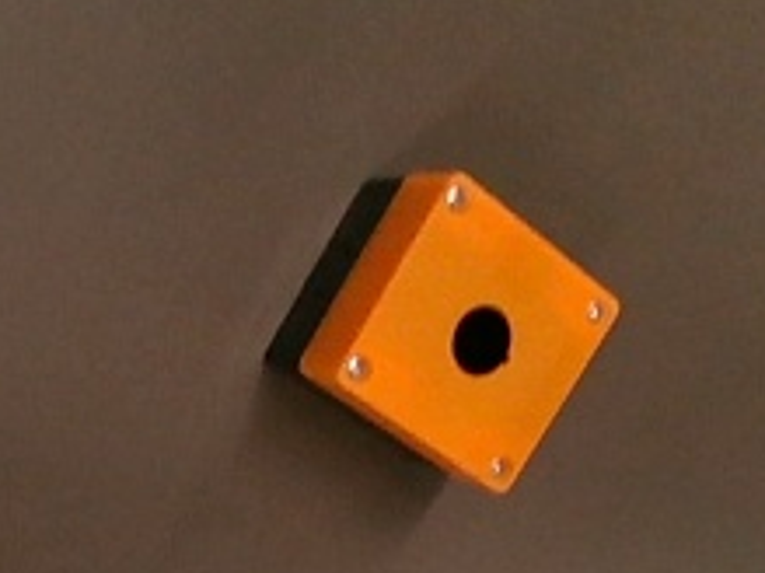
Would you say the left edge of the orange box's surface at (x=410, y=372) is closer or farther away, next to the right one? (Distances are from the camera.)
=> closer
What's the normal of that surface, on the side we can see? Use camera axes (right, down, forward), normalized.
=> (0.44, 0.06, -0.89)
